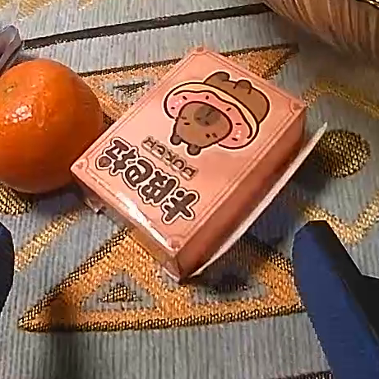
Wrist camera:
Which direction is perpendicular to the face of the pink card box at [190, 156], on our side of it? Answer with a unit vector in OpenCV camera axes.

[-0.12, -0.42, -0.90]

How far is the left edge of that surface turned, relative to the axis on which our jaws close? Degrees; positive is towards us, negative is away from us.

-11

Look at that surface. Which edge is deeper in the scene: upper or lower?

the upper edge

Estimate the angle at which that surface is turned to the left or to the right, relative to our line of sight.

8 degrees to the left

